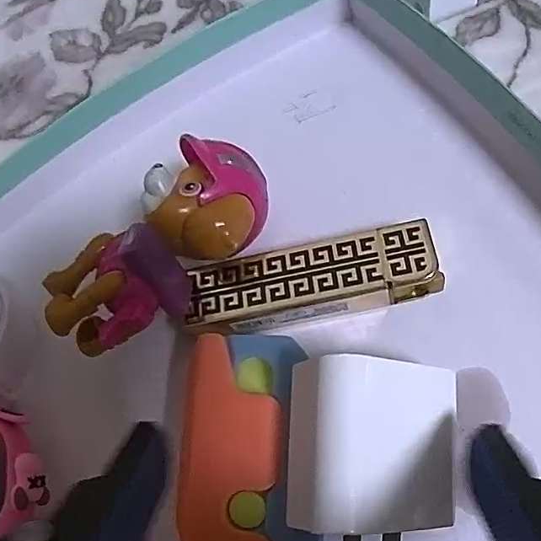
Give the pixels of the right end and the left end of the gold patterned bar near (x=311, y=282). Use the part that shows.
(x=440, y=257) and (x=181, y=307)
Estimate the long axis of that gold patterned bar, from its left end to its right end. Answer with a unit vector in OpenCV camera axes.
(0.97, -0.19, -0.17)
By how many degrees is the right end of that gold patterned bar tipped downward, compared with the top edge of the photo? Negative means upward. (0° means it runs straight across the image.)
-11
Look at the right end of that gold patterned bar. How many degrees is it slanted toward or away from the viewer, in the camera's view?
6 deg toward the viewer.
